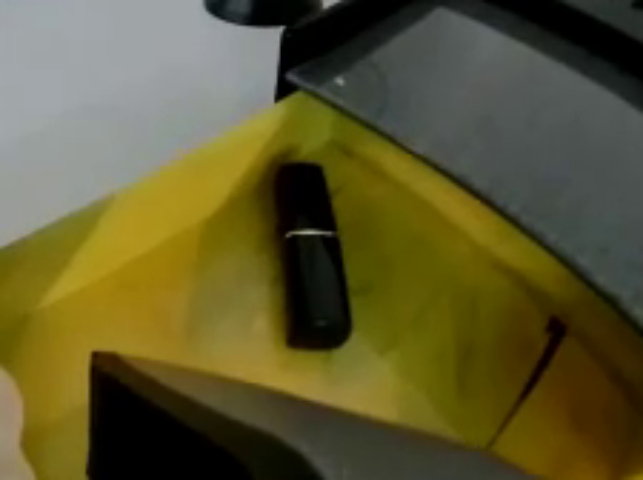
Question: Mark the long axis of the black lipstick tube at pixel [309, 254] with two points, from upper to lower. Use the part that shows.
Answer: [294, 162] and [318, 350]

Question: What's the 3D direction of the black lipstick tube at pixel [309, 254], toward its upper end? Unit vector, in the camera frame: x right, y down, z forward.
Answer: (-0.13, -0.84, 0.52)

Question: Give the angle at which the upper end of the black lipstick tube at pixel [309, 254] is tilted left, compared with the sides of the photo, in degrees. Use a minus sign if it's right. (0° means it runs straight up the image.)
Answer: 7

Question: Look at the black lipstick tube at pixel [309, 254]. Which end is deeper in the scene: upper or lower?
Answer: the upper end

